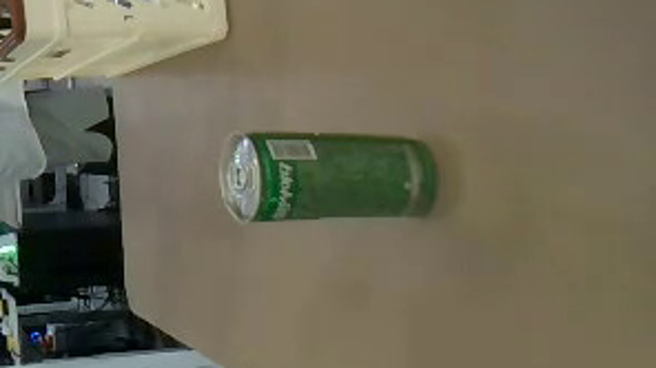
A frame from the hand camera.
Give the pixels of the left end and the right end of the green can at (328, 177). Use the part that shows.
(220, 175) and (435, 181)
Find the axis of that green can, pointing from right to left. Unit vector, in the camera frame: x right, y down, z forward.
x=-0.86, y=0.00, z=-0.51
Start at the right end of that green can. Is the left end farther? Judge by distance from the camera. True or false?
false
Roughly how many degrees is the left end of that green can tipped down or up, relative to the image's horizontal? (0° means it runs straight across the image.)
2° up
